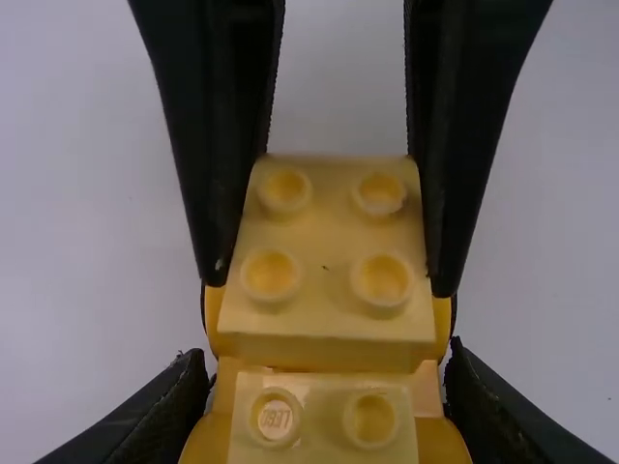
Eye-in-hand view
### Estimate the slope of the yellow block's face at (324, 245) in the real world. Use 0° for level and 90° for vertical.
9°

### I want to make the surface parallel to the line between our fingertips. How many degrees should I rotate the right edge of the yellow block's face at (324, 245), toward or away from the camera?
turn it away from the camera by 3°

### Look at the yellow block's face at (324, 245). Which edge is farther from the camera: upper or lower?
upper

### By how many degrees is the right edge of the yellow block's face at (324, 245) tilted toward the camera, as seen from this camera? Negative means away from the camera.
3

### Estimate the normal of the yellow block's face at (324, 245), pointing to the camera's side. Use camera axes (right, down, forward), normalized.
[-0.08, -0.41, -0.91]

